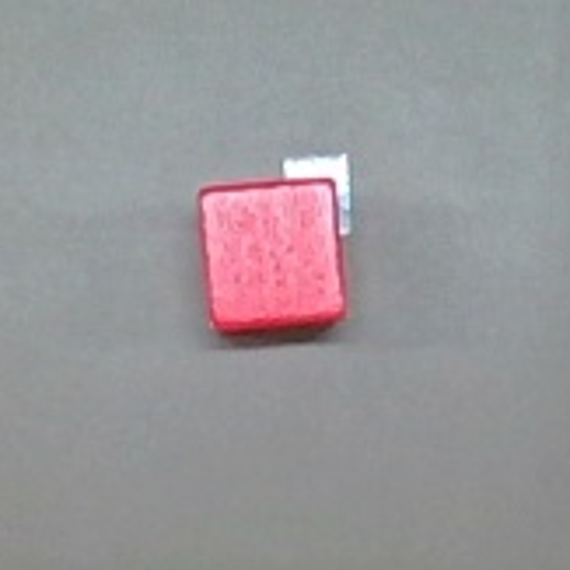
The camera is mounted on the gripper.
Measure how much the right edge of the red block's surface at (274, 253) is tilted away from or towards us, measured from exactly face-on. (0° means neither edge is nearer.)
3 deg towards

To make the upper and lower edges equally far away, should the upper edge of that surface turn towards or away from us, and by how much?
turn it 2 deg towards us

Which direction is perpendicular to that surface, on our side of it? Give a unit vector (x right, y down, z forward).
(-0.04, -0.01, -1.00)

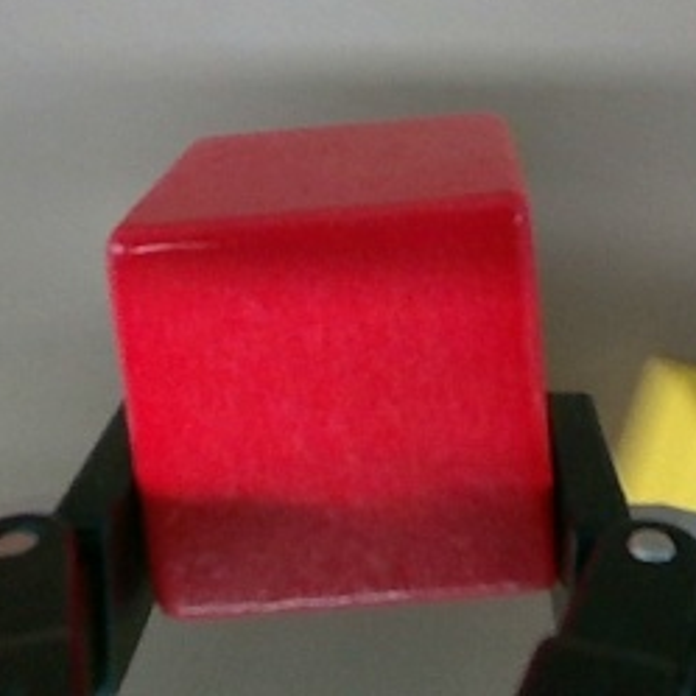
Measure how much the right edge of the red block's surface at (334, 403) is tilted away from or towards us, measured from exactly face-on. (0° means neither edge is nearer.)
6 deg towards

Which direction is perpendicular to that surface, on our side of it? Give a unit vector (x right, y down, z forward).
(-0.08, 0.39, -0.92)

